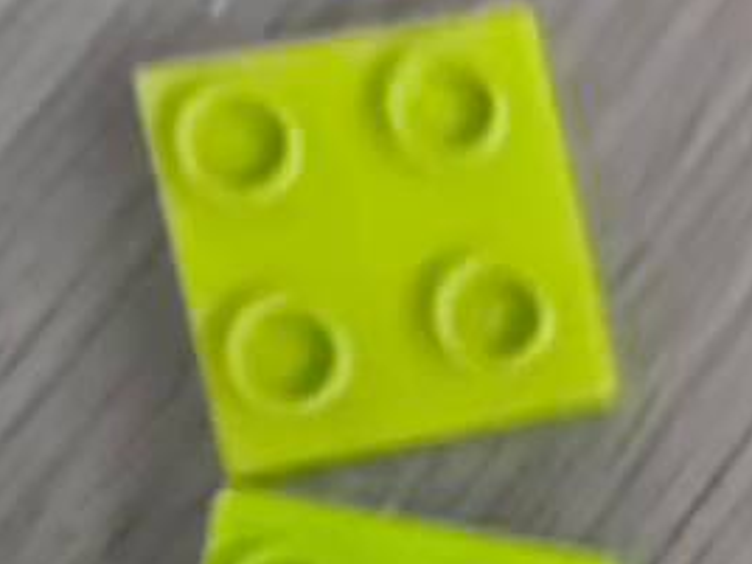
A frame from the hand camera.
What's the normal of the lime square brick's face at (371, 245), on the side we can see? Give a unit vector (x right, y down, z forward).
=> (-0.18, -0.16, -0.97)
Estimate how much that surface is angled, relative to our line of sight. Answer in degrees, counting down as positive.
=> -10
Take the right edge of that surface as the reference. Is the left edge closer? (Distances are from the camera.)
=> No.
